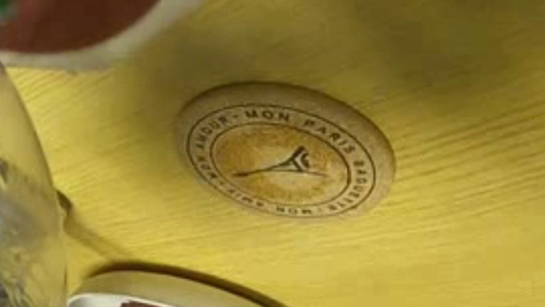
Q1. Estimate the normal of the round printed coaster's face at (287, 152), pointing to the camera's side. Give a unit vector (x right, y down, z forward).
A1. [-0.27, 0.80, -0.54]

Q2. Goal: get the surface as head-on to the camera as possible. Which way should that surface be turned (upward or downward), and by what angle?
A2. turn it up by 56 degrees

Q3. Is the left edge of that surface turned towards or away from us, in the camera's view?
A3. away

